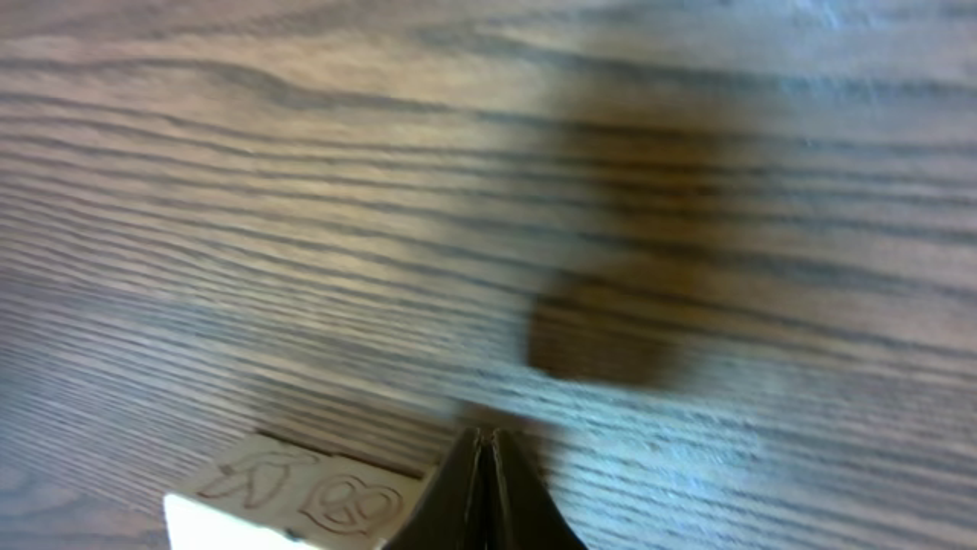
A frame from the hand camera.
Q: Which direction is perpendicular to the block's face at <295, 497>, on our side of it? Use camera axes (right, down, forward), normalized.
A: (0.01, -0.95, -0.30)
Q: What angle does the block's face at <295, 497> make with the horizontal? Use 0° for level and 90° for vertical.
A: 88 degrees
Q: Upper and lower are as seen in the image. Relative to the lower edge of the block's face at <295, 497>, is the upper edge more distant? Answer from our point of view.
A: yep
